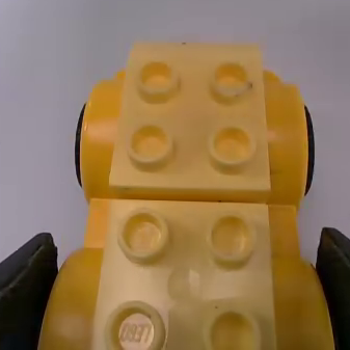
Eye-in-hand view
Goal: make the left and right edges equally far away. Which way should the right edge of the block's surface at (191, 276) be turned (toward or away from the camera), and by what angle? turn it 1° away from the camera
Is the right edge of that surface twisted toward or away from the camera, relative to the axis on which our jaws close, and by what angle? 1° toward the camera
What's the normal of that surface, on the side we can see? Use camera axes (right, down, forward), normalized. (-0.06, -0.36, -0.93)
